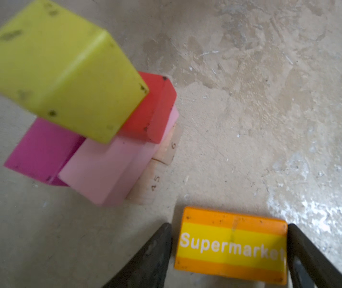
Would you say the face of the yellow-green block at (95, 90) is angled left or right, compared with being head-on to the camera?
Right
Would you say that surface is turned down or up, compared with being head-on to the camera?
Down
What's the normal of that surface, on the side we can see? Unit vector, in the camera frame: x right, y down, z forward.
(0.77, 0.49, -0.40)
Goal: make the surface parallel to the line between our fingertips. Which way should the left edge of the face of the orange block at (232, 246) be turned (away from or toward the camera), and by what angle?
Turn it 2 degrees toward the camera
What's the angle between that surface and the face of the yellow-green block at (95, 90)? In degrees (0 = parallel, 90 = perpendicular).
88 degrees
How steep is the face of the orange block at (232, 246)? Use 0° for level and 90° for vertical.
2 degrees
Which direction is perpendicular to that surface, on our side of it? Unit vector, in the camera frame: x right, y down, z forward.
(-0.35, -0.26, -0.90)
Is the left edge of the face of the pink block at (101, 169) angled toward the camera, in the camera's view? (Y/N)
N
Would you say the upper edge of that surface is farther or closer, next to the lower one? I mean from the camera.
Farther
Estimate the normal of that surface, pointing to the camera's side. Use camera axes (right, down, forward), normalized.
(-0.32, -0.28, -0.91)
